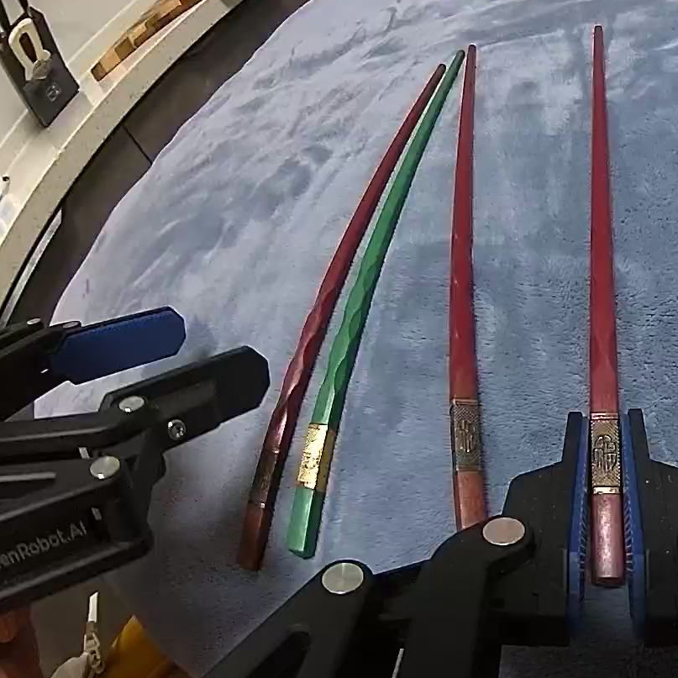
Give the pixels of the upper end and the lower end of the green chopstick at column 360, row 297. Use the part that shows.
column 463, row 49 and column 298, row 556
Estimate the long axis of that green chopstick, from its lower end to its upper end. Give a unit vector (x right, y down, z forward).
(0.29, -0.87, 0.40)
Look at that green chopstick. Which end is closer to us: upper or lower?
the lower end
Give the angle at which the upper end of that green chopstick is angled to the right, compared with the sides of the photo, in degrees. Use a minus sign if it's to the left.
18
